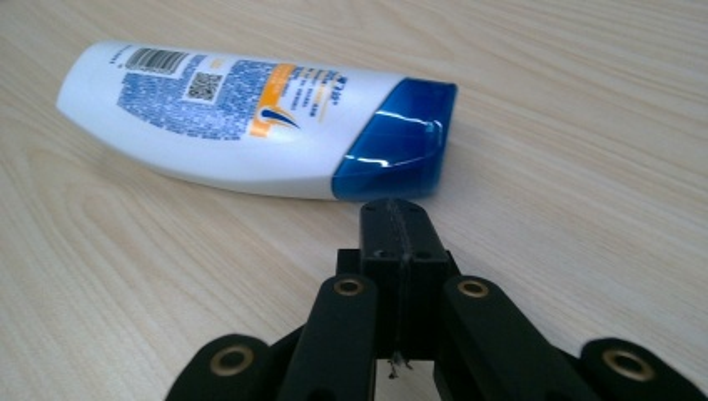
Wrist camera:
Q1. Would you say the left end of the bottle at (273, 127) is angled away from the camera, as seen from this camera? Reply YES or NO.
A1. YES

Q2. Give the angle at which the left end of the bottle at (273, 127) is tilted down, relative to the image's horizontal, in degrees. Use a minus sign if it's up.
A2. -10

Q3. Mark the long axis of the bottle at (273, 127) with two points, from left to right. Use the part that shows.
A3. (57, 91) and (443, 156)

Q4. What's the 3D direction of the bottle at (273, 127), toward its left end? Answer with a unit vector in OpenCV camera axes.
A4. (-0.97, -0.19, 0.16)

